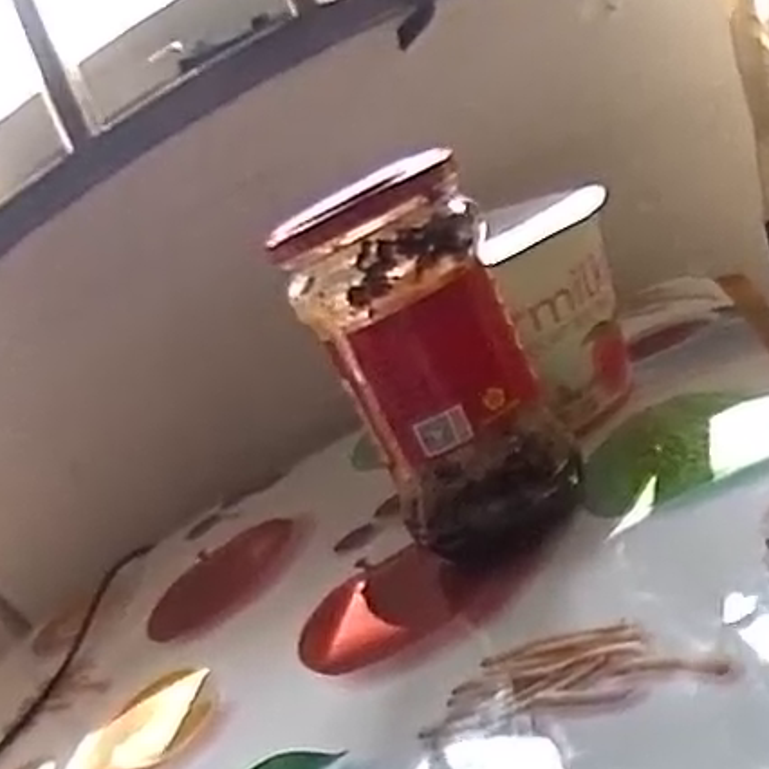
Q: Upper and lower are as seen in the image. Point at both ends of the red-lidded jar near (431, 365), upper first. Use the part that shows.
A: (355, 181) and (514, 549)
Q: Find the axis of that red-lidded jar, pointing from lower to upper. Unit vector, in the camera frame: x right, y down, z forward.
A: x=-0.43, y=-0.87, z=-0.23
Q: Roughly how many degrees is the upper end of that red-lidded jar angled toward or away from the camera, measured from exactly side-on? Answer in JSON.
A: {"direction": "toward", "degrees": 14}
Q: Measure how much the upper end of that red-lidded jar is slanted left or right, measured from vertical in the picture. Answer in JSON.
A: {"direction": "left", "degrees": 23}
